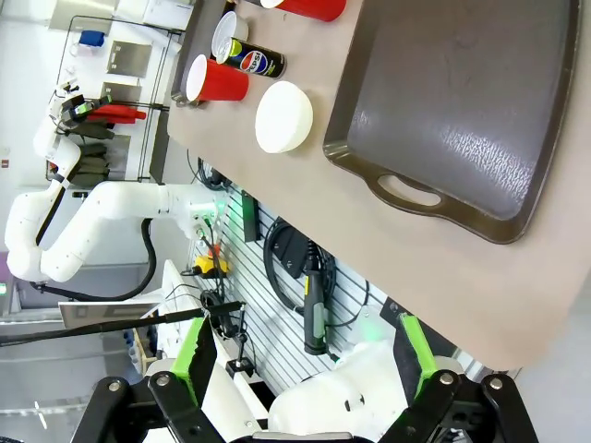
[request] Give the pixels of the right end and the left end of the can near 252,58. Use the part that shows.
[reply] 284,69 and 220,49
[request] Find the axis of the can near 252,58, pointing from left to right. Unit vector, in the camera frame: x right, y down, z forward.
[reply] [0.77, 0.01, 0.64]
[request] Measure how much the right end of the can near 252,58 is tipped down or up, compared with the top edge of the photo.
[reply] 17° down
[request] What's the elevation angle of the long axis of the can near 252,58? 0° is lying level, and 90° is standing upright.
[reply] 89°
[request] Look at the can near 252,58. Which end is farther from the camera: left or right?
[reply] the right end
